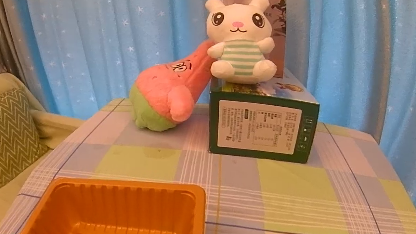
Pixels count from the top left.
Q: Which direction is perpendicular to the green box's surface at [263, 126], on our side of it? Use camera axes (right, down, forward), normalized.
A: [-0.06, 0.38, -0.92]
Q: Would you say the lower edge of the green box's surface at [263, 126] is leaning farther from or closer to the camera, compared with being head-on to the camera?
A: farther
